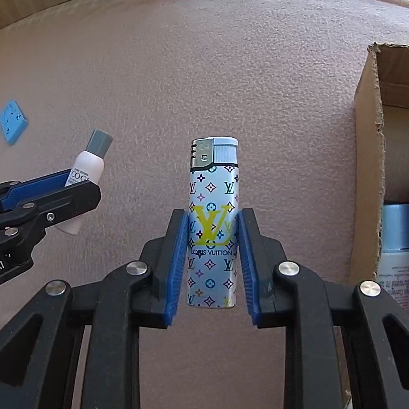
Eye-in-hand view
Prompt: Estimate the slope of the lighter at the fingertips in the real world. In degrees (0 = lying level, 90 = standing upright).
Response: 8 deg

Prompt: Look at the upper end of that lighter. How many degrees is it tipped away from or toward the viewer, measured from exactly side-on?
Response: 0 deg

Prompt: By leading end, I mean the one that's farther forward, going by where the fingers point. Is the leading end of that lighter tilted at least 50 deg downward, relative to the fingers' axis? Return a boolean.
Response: false

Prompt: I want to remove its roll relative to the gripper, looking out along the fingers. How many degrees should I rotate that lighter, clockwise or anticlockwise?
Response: turn it 1 deg anticlockwise

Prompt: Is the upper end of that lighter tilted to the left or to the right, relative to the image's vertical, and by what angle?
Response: 1 deg right

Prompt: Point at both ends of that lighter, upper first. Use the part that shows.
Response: (214,136) and (210,308)

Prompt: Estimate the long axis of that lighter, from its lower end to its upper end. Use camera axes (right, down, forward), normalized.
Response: x=0.03, y=-1.00, z=0.06

